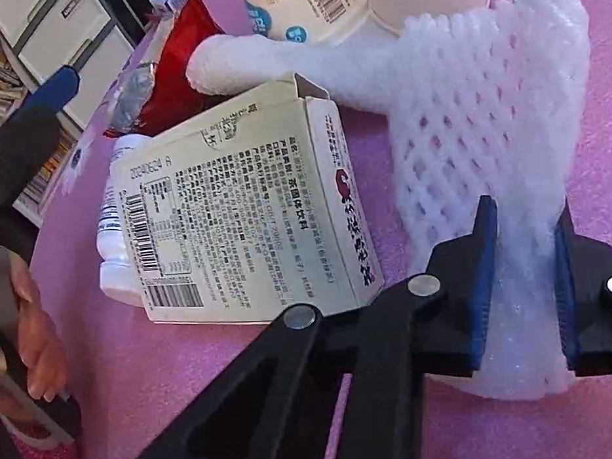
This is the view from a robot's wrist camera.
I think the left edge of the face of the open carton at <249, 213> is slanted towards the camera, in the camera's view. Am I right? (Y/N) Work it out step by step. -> Normal (right, down, forward): x=-0.47, y=0.22, z=-0.86
Result: N
